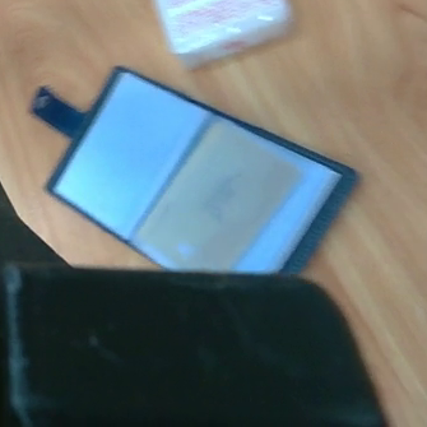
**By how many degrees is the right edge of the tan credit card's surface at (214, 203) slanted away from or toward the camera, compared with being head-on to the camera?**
toward the camera by 7°

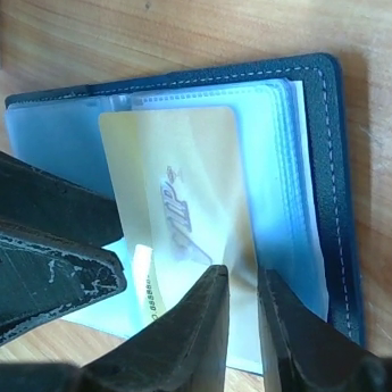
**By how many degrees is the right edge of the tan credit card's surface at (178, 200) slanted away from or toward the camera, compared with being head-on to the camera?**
toward the camera by 43°

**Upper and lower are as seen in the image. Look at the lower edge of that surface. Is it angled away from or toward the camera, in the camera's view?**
away from the camera

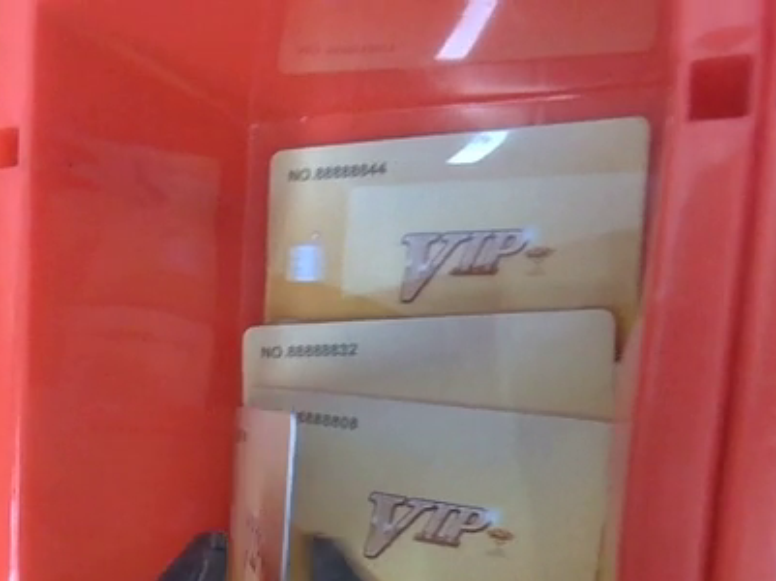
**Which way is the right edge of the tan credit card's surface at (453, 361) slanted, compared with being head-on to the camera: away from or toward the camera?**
toward the camera

